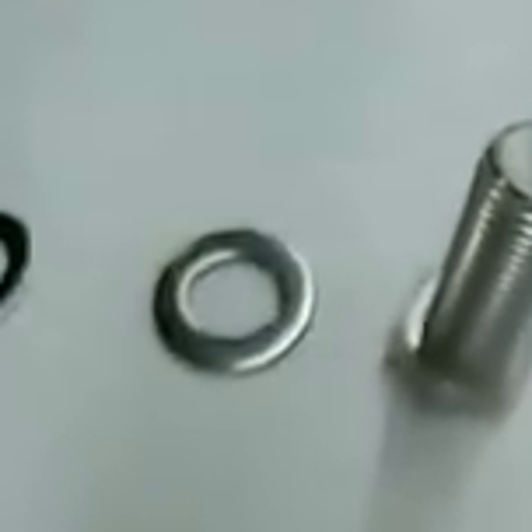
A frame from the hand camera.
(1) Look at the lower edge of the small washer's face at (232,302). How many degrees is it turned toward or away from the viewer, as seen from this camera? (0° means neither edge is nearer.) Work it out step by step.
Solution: Normal (right, down, forward): x=-0.03, y=-0.54, z=-0.84
Result: toward by 30°
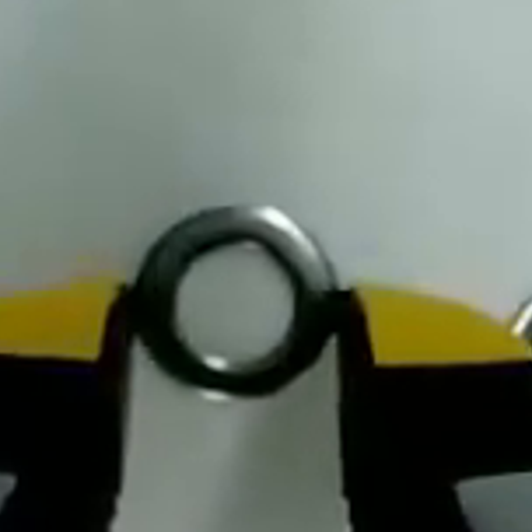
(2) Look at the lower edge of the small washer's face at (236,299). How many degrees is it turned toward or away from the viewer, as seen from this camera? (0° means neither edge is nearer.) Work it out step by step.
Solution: Normal (right, down, forward): x=0.05, y=0.08, z=-1.00
Result: away by 7°
